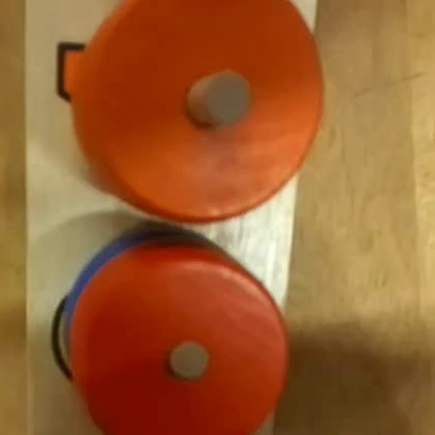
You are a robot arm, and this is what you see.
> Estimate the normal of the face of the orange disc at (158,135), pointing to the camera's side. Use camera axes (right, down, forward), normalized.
[0.18, 0.15, -0.97]
